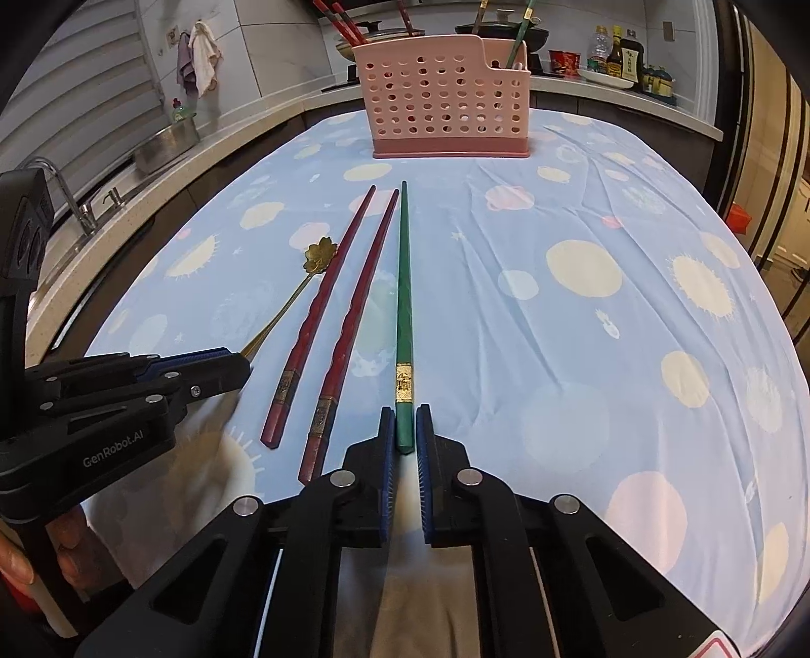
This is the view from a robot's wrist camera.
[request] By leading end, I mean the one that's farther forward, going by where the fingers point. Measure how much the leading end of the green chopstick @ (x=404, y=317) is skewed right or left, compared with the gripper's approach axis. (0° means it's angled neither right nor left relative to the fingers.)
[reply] 0 deg.
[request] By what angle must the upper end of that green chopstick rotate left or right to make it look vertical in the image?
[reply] 0 deg.
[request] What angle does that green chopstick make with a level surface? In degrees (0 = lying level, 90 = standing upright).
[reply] 1 deg.
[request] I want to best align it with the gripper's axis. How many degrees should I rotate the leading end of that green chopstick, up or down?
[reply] Turn it 37 deg down.
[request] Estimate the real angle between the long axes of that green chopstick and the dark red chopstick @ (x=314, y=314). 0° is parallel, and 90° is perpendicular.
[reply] 8 deg.
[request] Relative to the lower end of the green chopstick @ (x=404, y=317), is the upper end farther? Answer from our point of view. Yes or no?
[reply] Yes.
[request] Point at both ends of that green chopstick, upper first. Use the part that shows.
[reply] (x=404, y=181) and (x=404, y=454)
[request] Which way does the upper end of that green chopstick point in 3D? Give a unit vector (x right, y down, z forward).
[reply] [0.00, -0.76, 0.65]
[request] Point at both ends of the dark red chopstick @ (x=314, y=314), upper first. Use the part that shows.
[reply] (x=374, y=186) and (x=267, y=447)
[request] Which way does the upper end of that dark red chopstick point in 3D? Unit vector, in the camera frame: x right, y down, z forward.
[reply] [0.13, -0.77, 0.62]
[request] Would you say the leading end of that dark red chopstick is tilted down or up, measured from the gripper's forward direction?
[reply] Up.
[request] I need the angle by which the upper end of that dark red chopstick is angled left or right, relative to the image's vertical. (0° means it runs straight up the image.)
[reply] 22 deg right.
